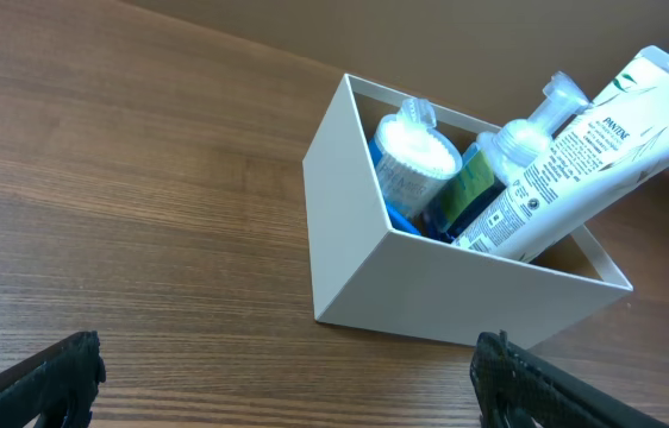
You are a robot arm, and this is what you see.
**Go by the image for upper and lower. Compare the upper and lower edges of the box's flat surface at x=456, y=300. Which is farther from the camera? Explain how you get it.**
Normal (right, down, forward): (0.09, 0.72, -0.69)
Result: lower

